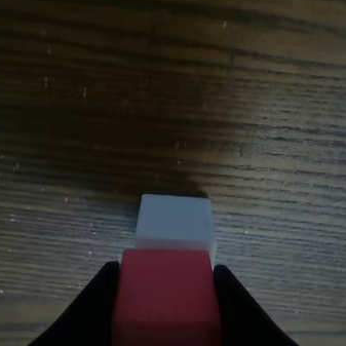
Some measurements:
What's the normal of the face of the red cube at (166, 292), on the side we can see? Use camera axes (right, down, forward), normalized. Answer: x=0.04, y=-0.89, z=-0.46
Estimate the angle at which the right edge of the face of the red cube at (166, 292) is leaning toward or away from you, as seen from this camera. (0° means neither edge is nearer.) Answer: Away from me by 2°.
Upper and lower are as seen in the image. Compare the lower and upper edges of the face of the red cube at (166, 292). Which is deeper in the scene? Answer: The upper edge.
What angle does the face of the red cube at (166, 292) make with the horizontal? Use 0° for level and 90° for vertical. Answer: 89°.
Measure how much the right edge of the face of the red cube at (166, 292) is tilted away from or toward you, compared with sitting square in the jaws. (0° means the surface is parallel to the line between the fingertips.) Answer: Away from me by 2°.
